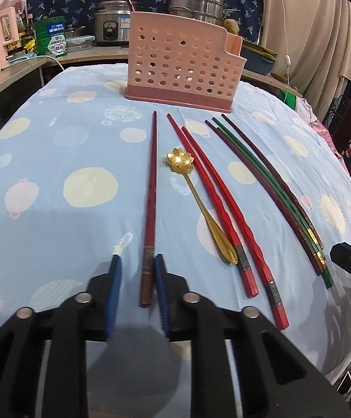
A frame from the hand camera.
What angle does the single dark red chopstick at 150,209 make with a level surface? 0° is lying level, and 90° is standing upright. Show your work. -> Ends: upper 154,111; lower 144,307
Axis, lower to upper (right, down, forward): (-0.03, -0.80, 0.60)
Up: (0.20, -0.58, -0.79)
Result: 0°
